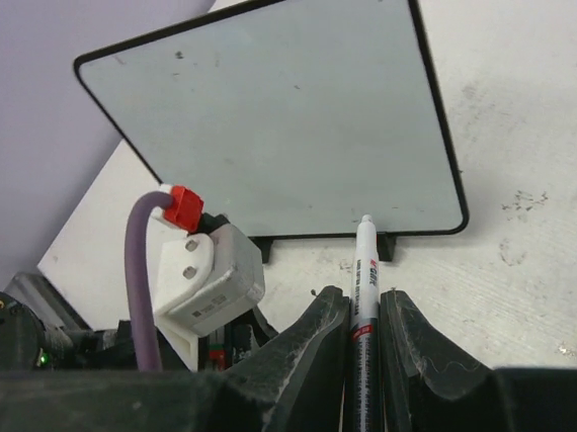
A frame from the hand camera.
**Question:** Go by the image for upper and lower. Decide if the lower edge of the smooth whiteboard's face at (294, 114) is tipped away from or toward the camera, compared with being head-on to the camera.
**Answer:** Away.

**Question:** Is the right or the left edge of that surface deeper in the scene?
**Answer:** Left.

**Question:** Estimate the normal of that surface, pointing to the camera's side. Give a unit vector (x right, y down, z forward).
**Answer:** (-0.39, 0.69, -0.61)

